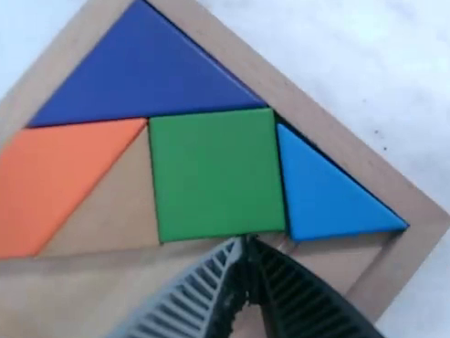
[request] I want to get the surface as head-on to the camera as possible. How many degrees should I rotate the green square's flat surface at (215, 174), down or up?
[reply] Turn it 3° down.
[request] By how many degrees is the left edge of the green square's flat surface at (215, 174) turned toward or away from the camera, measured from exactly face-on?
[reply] 5° away.
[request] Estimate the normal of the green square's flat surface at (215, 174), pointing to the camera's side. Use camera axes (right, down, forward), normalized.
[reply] x=-0.06, y=-0.07, z=-1.00
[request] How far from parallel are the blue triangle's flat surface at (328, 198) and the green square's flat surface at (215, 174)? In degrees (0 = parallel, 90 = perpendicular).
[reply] 2°.
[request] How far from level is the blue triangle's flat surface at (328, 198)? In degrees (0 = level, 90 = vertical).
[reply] 1°.
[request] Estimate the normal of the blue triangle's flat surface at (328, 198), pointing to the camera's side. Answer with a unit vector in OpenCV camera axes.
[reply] x=-0.03, y=-0.07, z=-1.00
